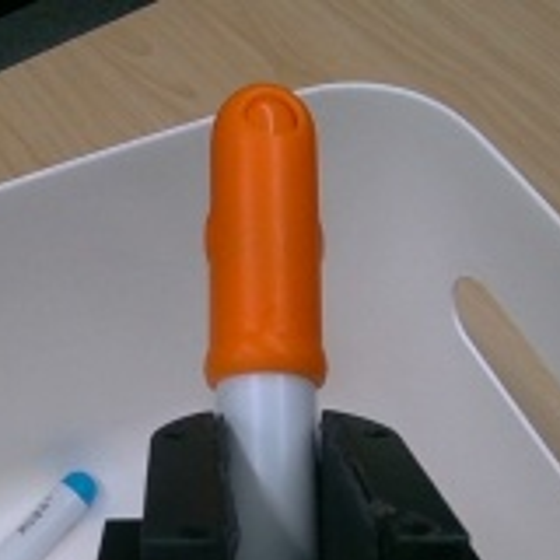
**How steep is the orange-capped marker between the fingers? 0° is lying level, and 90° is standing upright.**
19°

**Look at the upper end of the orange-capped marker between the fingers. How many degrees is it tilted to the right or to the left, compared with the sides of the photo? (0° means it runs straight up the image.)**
0°

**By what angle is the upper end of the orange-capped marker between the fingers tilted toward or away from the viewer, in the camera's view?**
24° away from the viewer

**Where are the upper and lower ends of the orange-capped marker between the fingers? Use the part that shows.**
(x=264, y=85) and (x=264, y=383)

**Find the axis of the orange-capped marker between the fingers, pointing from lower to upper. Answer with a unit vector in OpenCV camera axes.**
x=-0.01, y=-0.94, z=0.34

